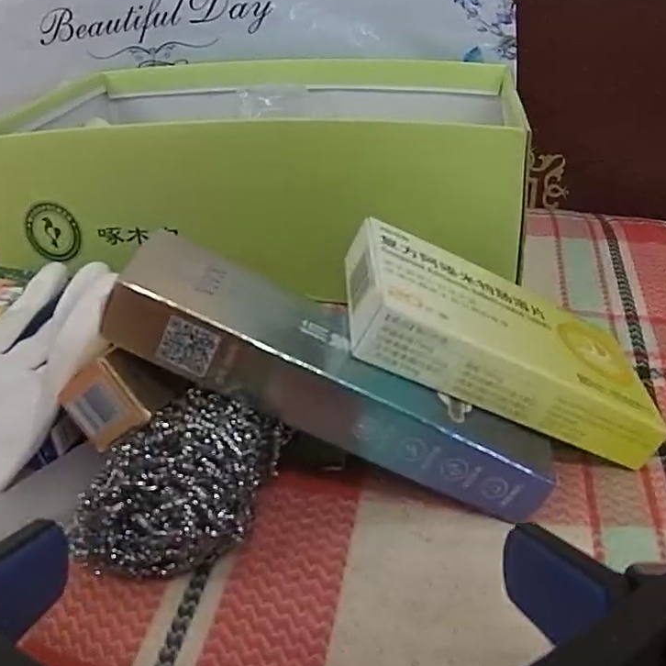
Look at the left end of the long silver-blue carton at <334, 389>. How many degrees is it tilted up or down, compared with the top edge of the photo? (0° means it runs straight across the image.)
29° up
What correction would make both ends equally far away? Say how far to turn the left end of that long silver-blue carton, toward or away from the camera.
Turn it 8° away from the camera
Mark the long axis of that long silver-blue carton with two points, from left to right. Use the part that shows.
<122, 273> and <544, 505>
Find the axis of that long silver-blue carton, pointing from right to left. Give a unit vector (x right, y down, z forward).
[-0.87, -0.48, -0.08]
